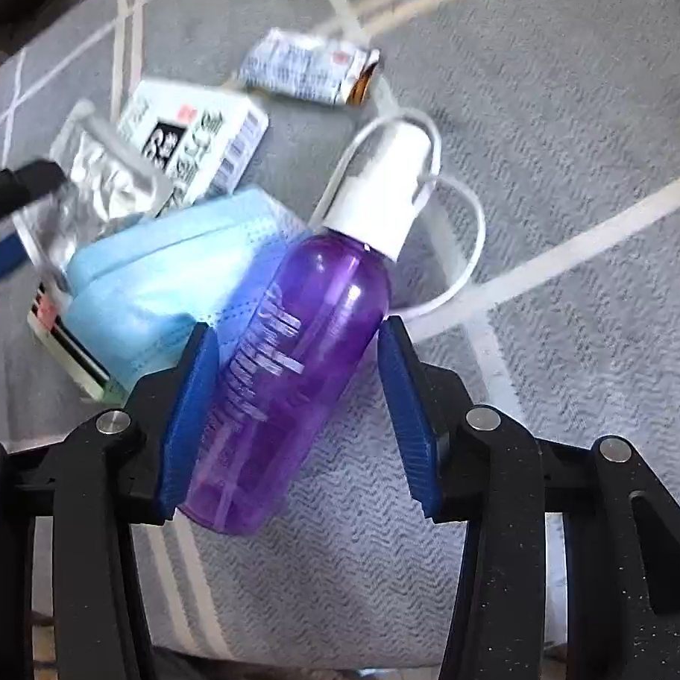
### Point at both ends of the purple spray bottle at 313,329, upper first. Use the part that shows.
411,124 and 208,527

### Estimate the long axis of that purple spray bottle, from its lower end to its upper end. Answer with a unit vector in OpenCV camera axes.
x=0.44, y=-0.90, z=-0.01

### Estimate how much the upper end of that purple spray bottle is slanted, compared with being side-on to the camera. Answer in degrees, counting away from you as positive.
-1

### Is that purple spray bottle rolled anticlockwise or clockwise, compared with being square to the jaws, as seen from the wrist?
clockwise

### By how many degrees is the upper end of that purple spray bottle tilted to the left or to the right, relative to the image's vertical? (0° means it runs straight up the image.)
27° right

